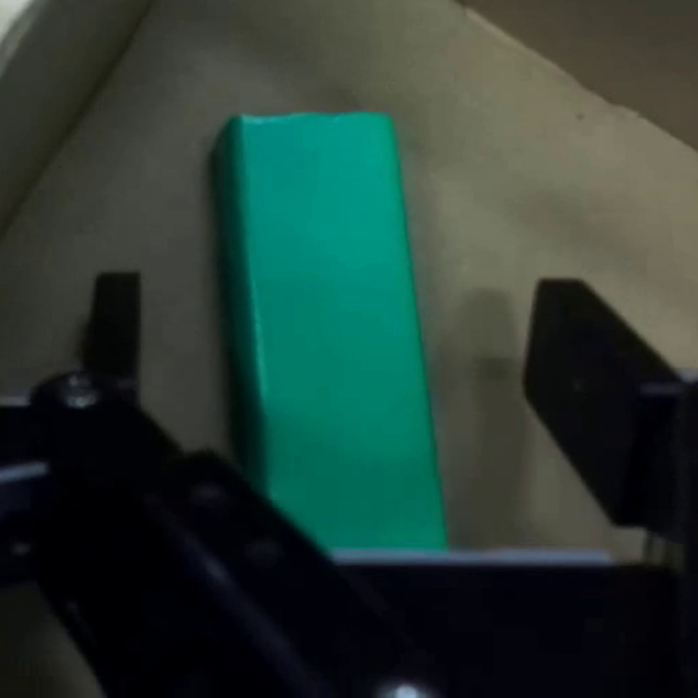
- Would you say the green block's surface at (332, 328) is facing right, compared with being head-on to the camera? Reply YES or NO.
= YES
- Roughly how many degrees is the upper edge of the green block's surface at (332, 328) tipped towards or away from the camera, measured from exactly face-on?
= 5 degrees away
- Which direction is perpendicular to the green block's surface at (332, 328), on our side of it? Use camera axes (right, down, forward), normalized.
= x=0.26, y=-0.06, z=-0.96
